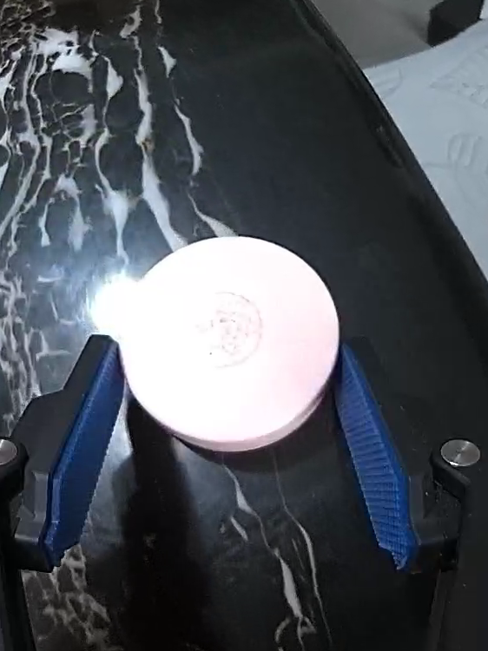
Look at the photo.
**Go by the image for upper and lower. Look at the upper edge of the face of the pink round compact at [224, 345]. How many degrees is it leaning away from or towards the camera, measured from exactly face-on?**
20° away.

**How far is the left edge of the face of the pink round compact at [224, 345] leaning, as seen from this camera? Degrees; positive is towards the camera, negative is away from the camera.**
-6

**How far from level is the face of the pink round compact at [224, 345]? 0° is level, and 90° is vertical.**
2°.

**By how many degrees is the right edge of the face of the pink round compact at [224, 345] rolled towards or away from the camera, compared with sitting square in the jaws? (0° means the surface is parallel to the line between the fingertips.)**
6° towards.

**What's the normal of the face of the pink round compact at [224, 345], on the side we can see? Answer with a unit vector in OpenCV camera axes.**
x=-0.07, y=-0.37, z=-0.92

